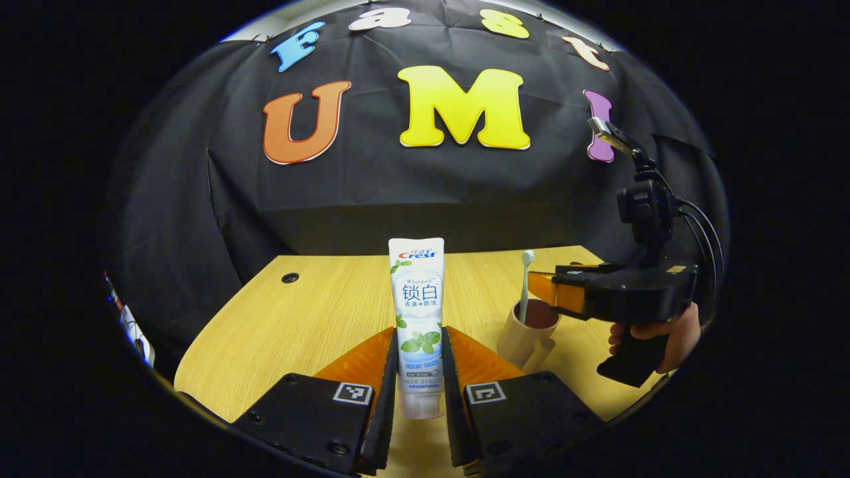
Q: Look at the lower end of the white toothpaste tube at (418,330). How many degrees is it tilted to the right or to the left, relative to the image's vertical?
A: right by 2°
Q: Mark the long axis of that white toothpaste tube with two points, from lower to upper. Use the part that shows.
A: (422,419) and (417,238)
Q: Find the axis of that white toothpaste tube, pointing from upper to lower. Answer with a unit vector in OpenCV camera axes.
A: x=0.02, y=0.97, z=-0.23
